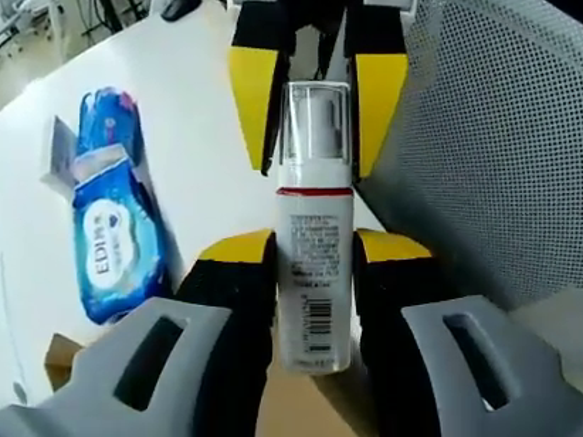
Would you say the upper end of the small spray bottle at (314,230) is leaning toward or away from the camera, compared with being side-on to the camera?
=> Toward
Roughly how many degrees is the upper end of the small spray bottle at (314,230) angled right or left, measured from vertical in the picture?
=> 0°
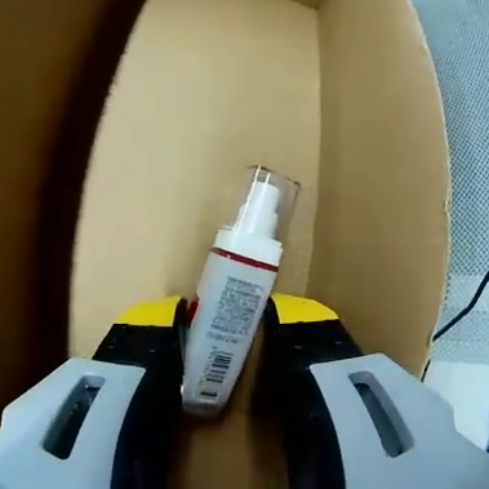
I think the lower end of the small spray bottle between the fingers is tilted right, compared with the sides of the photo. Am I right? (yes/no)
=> No
